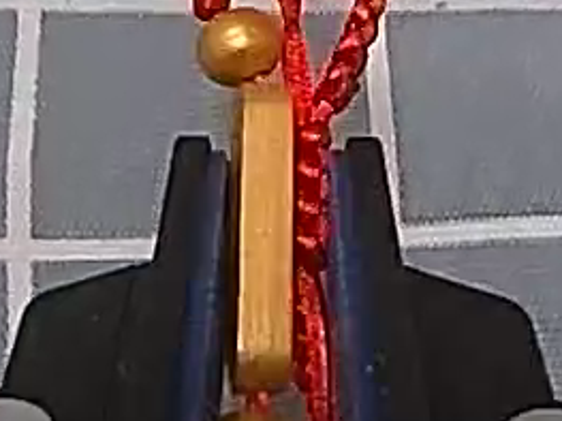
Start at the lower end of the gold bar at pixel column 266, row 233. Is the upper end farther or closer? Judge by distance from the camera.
Farther
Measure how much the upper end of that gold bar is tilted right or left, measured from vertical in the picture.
Right by 2 degrees
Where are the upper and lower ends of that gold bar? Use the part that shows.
column 270, row 73 and column 261, row 392
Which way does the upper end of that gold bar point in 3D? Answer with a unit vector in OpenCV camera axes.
x=0.02, y=-0.83, z=0.56
